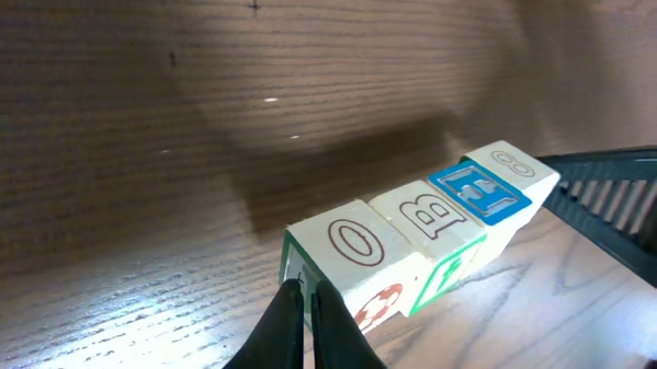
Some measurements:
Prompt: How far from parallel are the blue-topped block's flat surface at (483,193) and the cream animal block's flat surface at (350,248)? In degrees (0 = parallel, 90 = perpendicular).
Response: 2°

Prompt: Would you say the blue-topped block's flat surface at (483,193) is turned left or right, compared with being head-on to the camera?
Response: right

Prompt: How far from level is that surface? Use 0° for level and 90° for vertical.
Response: 53°

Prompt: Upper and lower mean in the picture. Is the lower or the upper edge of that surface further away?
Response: upper

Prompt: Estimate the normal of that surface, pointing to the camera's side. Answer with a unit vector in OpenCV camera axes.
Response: (0.20, -0.73, -0.66)

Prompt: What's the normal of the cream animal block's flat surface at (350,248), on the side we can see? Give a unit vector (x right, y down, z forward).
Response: (0.16, -0.73, -0.66)

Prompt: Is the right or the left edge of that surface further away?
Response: right

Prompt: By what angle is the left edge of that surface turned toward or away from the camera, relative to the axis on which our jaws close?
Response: 7° toward

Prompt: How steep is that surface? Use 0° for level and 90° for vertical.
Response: 54°

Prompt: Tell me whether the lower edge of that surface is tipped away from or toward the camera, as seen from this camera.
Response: toward

